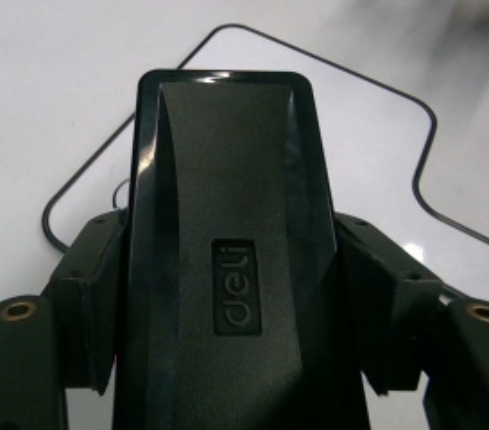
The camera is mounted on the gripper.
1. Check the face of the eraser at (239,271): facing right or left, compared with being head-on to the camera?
Right
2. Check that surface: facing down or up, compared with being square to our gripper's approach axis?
Up
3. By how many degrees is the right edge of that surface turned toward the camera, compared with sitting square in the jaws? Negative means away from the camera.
-3
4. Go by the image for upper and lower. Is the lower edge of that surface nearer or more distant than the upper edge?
Nearer
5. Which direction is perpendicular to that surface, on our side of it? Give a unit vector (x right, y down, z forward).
x=0.17, y=-0.41, z=-0.90
